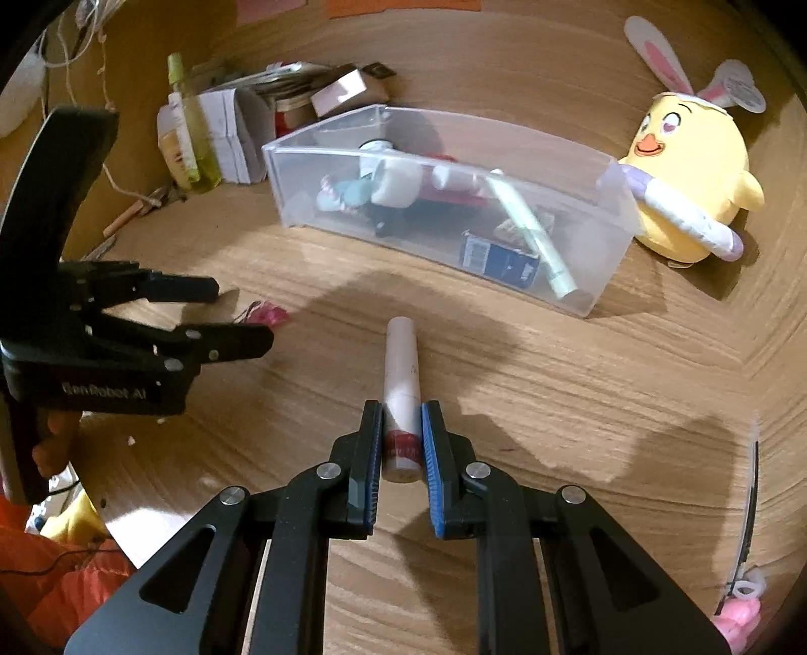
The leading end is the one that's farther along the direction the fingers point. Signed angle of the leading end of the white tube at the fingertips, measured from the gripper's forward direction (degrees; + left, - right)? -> 0
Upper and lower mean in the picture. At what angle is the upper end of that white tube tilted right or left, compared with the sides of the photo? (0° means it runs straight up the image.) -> 1 degree left
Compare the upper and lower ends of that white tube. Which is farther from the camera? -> the upper end
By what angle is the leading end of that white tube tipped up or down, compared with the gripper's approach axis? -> 21 degrees up
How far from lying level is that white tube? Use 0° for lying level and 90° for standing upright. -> 15 degrees
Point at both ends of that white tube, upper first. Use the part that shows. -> (401,317) and (404,482)
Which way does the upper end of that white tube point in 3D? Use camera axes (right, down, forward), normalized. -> (-0.02, -0.57, 0.82)
